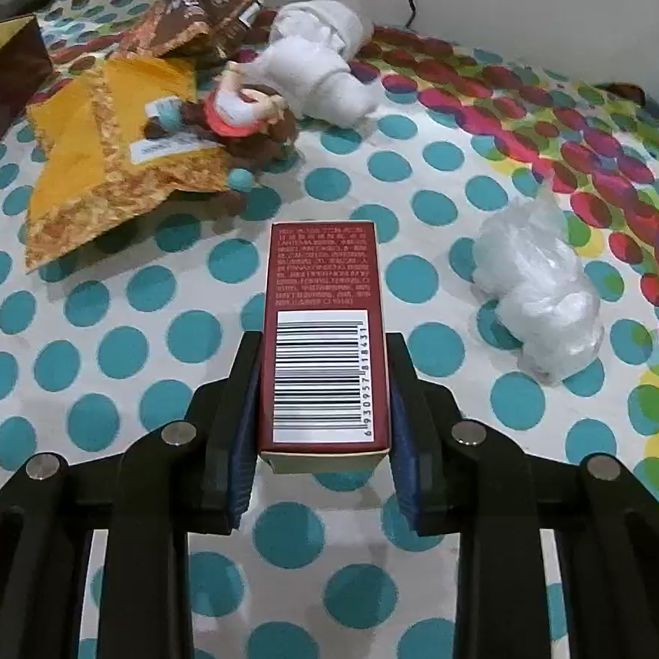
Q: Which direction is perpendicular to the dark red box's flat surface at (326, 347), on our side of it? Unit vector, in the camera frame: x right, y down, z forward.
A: (-0.03, -0.42, -0.91)
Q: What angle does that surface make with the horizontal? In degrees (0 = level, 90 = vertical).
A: 3 deg
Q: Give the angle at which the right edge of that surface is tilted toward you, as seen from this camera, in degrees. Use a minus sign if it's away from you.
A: 2
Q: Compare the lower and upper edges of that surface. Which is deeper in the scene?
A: upper
